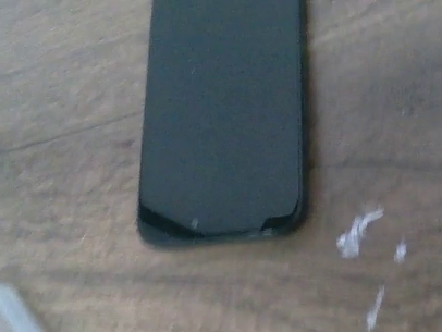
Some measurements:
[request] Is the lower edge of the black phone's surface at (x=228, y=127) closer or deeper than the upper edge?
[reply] Closer
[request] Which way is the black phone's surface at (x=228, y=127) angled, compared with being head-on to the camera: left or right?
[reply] Left
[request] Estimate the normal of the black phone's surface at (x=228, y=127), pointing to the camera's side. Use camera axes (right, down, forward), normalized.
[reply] [-0.51, -0.35, -0.79]
